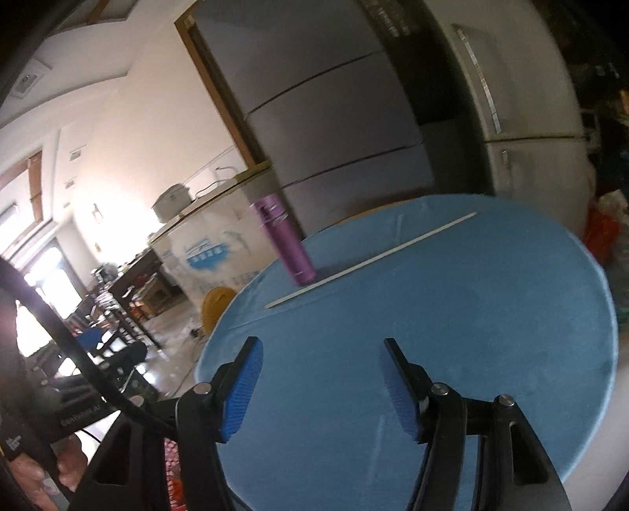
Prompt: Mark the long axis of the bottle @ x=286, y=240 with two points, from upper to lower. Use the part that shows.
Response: x=262, y=197 and x=309, y=284

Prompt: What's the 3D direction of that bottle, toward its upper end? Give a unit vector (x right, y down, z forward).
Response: x=-0.39, y=-0.81, z=-0.44

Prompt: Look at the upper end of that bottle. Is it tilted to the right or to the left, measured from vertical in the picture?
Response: to the left

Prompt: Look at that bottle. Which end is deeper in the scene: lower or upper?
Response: the lower end

